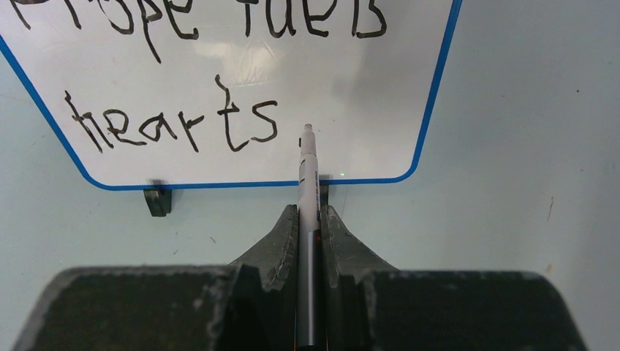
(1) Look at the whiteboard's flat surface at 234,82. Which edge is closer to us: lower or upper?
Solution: upper
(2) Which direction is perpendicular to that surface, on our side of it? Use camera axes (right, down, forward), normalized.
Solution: [0.03, 0.65, -0.76]
